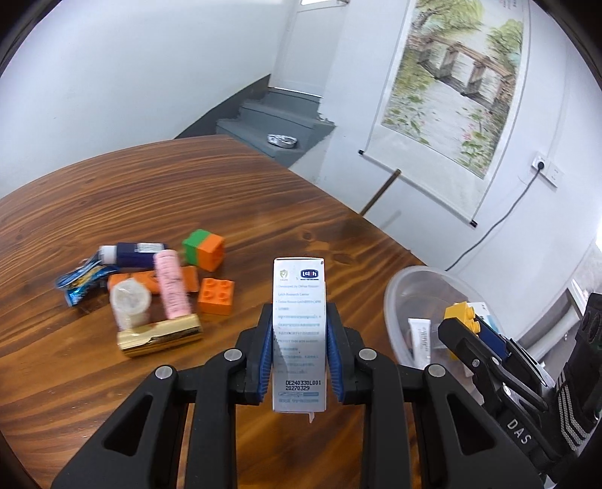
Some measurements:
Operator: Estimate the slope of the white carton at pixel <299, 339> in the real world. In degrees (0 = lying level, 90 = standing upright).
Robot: 31°
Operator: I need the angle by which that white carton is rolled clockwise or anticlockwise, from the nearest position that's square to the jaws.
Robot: 0°
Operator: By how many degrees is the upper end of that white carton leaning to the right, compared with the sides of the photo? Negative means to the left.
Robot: 0
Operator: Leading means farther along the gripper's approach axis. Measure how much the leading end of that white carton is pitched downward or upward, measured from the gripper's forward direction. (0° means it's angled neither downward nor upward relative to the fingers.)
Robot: 57° upward
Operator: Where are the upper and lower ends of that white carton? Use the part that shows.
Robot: <299, 257> and <298, 420>
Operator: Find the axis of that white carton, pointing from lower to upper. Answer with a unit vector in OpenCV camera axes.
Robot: (0.00, -0.94, 0.33)
